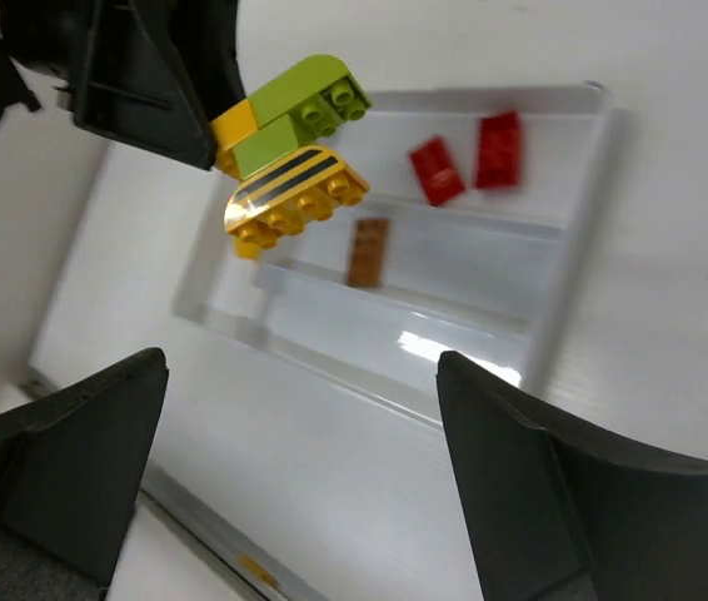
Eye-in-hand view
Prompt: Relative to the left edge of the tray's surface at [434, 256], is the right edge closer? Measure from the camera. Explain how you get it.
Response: Normal (right, down, forward): (-0.51, -0.24, -0.82)
Result: Yep

